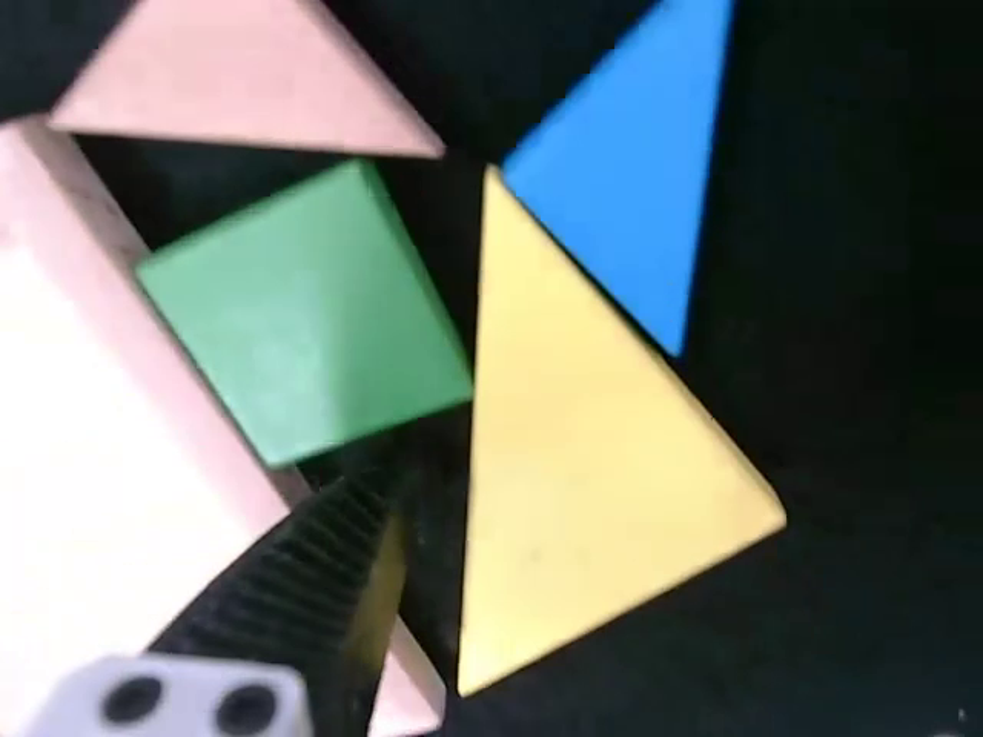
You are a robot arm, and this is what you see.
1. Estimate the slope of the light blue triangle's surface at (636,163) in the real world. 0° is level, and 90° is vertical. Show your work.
Normal (right, down, forward): (-0.08, 0.53, -0.84)
Up: (-0.03, 0.49, -0.87)
Result: 4°
